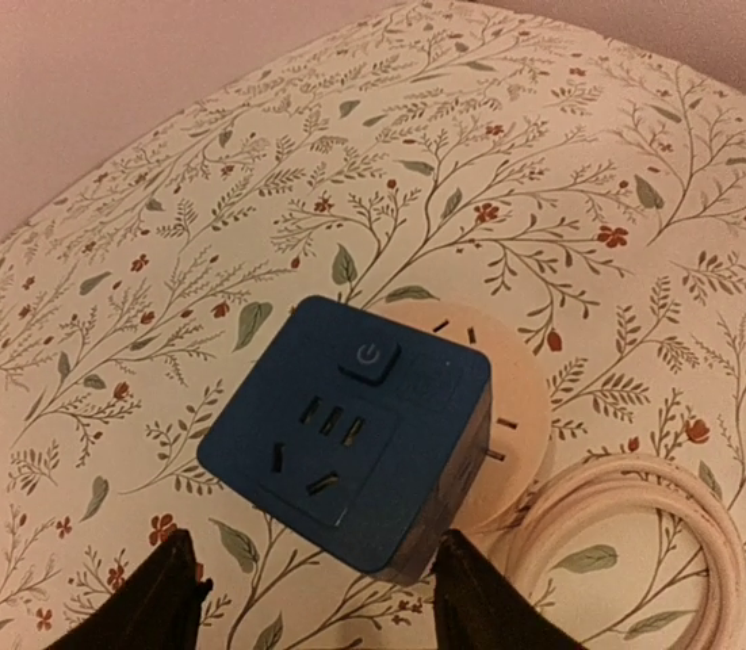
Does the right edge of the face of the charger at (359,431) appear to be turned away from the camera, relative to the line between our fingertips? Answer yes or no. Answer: No
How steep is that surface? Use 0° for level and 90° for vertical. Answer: 1 deg
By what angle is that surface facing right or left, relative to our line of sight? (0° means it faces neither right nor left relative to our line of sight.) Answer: Left by 13 deg
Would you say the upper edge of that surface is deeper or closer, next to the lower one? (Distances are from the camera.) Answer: Deeper
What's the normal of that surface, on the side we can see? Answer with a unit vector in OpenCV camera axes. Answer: (-0.20, -0.55, -0.81)
